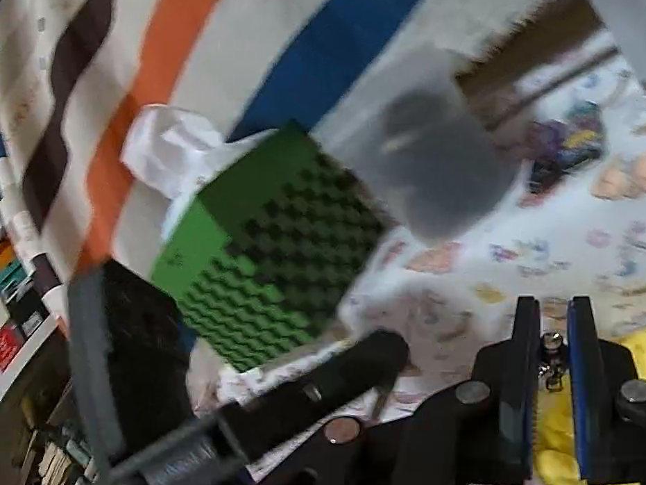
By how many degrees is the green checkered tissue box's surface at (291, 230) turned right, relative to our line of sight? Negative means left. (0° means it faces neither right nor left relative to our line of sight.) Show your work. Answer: Normal (right, down, forward): x=0.56, y=-0.38, z=-0.74
Result: 33
